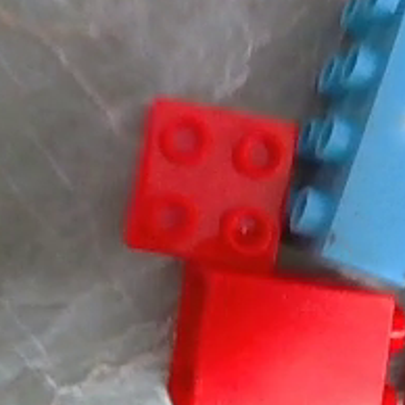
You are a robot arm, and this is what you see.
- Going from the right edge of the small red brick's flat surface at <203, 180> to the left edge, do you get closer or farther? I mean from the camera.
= Closer
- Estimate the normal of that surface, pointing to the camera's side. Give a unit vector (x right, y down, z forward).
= x=0.14, y=0.03, z=-0.99
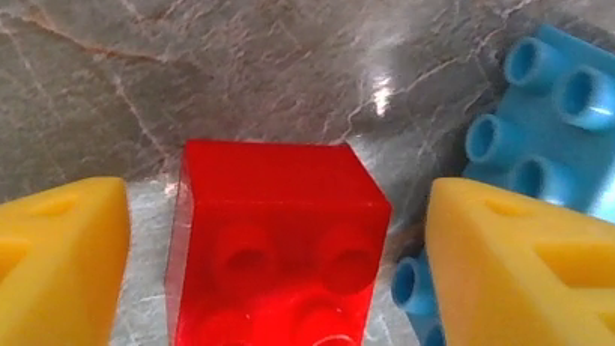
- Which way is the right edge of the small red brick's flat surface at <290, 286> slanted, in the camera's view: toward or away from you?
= Away
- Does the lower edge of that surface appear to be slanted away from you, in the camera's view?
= Yes
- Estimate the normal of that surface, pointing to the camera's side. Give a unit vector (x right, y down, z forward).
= x=0.27, y=0.46, z=-0.85
